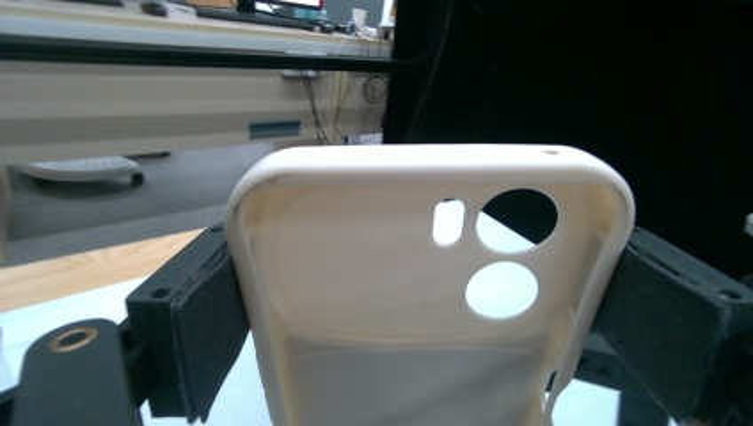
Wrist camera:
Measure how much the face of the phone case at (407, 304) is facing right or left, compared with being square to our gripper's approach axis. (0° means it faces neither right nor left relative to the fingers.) right by 3 degrees
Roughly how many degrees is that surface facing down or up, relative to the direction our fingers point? down by 4 degrees
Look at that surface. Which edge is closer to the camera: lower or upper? the upper edge
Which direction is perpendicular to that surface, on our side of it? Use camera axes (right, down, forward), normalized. x=0.05, y=0.39, z=-0.92
